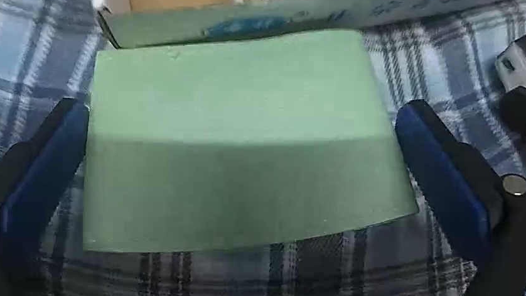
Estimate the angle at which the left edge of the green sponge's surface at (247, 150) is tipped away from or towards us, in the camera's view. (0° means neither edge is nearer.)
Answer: 2 degrees towards.
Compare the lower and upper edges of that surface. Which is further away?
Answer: Upper.
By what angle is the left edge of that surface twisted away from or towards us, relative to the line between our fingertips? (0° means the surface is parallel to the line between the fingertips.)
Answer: 1 degree towards.
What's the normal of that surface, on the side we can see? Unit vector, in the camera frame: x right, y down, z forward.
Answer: x=0.07, y=-0.30, z=-0.95
